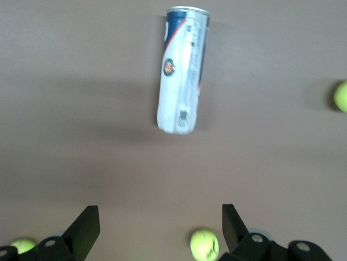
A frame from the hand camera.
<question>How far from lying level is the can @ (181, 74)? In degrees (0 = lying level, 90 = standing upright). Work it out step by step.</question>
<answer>Ends: lower (174, 133); upper (189, 6)
Axis, upper to lower (right, down, forward): x=-0.11, y=0.96, z=0.27
Up: x=-0.03, y=0.29, z=-0.96
Result: 1 deg.</answer>
